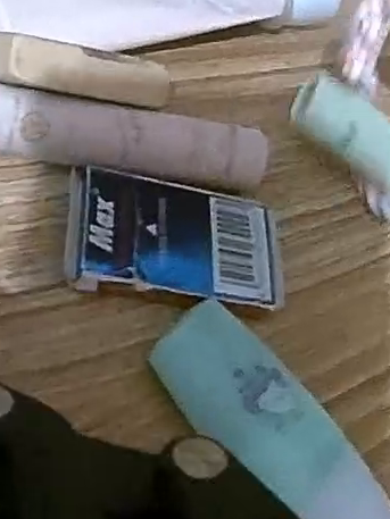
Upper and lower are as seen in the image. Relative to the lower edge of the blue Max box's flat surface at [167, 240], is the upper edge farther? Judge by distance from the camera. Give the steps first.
Normal (right, down, forward): (0.44, -0.47, -0.77)
Result: yes
